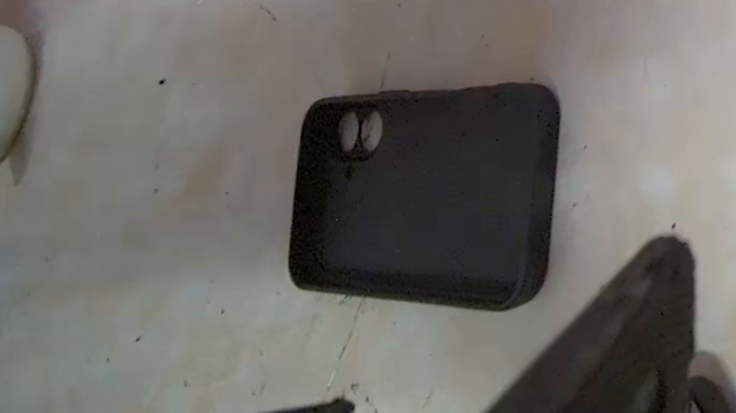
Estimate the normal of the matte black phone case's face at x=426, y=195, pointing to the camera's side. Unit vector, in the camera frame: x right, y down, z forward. x=-0.88, y=0.05, z=-0.46
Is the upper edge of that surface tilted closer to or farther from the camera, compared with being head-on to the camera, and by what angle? 6 deg closer to the camera
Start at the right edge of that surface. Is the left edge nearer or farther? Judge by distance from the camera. farther
